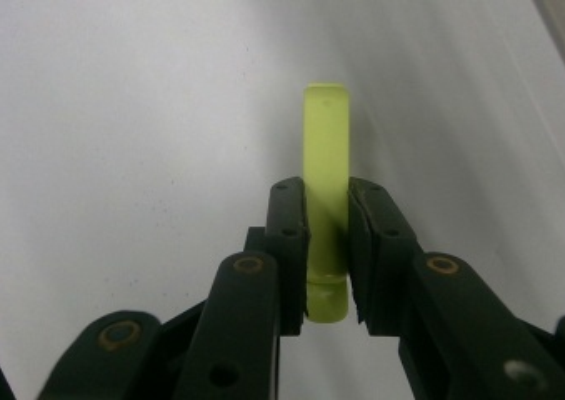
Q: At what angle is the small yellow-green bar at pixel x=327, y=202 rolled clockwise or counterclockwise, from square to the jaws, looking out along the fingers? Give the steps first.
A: Ends: upper x=325, y=83; lower x=328, y=322
Axis, lower to upper (right, down, forward): [-0.03, -0.99, -0.13]
Fingers: [0.03, -0.31, 0.95]
Result: 2 degrees CCW.
